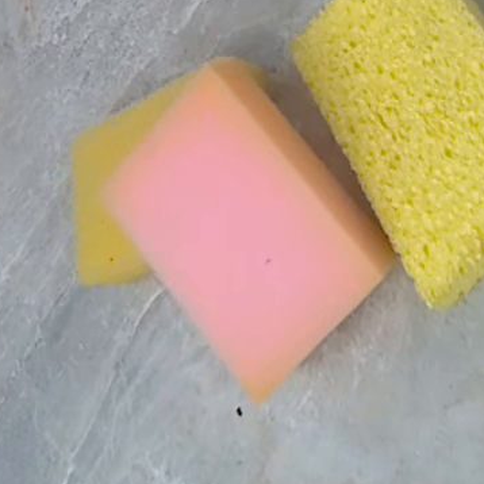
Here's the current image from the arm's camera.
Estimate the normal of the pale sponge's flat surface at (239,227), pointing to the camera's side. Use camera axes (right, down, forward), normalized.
[-0.37, 0.25, -0.90]
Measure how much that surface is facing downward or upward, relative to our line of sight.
Down by 15°
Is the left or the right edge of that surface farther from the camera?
Left
